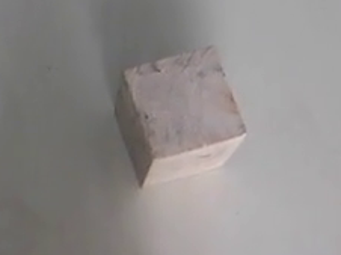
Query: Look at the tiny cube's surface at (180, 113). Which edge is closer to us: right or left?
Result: left
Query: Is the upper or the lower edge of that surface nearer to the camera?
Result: lower
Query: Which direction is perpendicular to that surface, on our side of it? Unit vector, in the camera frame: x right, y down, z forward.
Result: x=0.14, y=-0.36, z=-0.92
